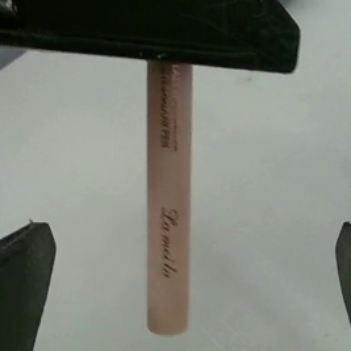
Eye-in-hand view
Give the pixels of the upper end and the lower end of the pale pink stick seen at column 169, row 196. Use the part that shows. column 170, row 62 and column 169, row 334
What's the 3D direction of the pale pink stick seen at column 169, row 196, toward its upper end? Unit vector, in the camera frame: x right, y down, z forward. [0.00, -0.99, -0.15]
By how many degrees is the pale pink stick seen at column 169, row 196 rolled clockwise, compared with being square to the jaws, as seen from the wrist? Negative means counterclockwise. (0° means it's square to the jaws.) 1
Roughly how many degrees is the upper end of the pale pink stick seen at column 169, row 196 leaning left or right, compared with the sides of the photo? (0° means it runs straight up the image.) 0°
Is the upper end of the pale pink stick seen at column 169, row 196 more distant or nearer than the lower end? nearer
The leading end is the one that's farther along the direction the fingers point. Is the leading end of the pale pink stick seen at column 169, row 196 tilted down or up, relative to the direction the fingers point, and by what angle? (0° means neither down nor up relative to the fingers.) 48° up
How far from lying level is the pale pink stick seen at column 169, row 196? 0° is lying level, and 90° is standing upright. 46°
